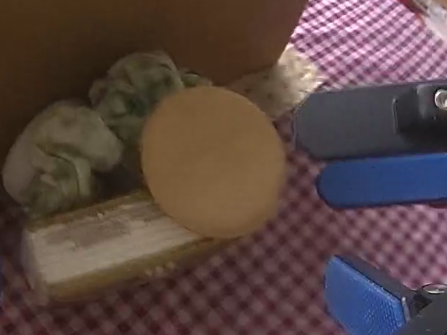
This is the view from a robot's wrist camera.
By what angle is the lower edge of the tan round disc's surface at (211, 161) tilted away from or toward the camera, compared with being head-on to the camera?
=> Toward by 21°
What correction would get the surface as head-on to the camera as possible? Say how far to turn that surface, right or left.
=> Turn it left by 20°
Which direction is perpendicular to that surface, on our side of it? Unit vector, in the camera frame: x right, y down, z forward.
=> (0.34, -0.32, -0.88)
